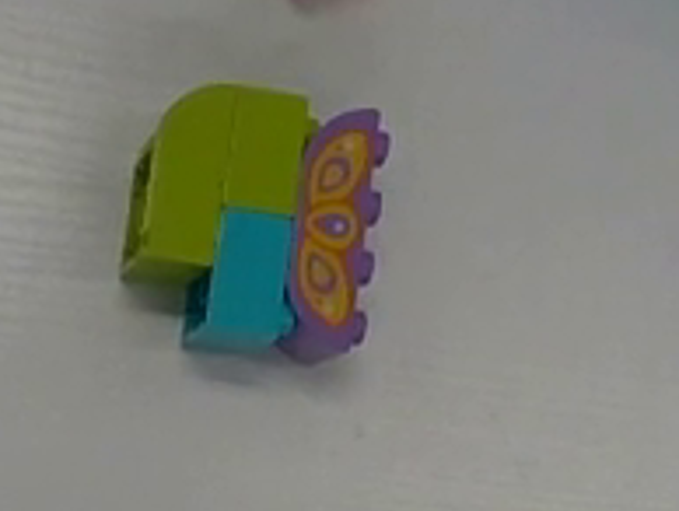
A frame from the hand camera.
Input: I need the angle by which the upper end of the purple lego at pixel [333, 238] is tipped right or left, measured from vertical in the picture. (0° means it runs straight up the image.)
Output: 7° right
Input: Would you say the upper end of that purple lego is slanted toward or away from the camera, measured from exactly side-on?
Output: away
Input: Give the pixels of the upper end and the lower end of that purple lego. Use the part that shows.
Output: [348, 107] and [318, 364]
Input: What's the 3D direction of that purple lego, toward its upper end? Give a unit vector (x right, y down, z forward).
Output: x=0.10, y=-0.97, z=0.24
